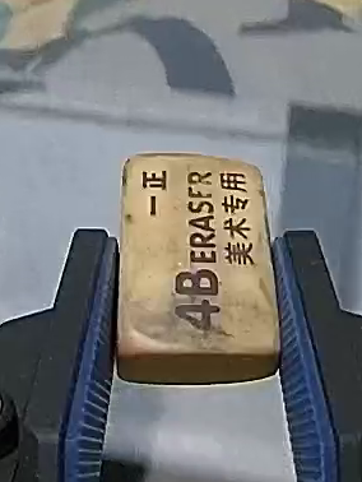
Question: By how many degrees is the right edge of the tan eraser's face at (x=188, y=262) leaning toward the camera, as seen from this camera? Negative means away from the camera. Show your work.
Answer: Normal (right, down, forward): (0.00, -0.62, -0.79)
Result: -1

